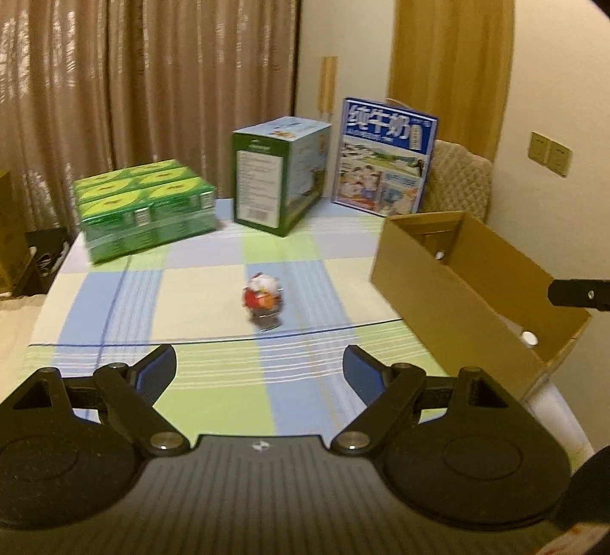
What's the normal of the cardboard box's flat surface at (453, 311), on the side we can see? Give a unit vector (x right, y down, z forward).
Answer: x=-0.91, y=0.19, z=-0.36
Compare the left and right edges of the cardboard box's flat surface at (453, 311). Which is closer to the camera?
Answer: Right.
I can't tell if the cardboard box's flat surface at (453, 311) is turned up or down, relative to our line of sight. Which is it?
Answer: Down.
